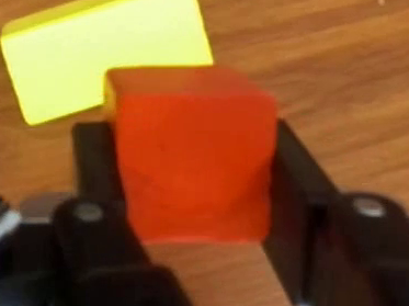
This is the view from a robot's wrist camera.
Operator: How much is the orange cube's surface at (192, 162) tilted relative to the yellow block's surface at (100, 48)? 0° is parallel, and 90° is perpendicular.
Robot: 3 deg
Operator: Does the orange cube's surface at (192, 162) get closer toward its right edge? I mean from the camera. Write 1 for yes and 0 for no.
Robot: 0
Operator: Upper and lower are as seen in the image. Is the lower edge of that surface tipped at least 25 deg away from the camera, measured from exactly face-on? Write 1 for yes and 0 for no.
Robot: 0
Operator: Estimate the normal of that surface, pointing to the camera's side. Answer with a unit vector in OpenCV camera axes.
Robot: (0.15, 0.28, -0.95)
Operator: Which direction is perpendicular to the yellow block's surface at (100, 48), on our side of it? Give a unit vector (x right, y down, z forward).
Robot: (0.19, 0.26, -0.95)
